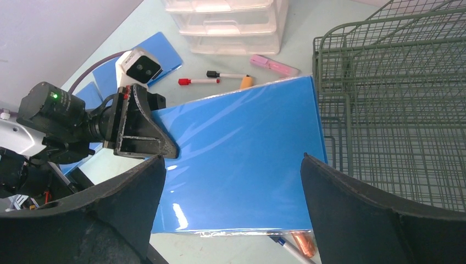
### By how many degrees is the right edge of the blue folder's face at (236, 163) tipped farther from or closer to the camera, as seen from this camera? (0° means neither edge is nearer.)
21 degrees closer to the camera

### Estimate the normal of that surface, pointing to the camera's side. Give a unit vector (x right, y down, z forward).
[-0.37, -0.21, -0.91]

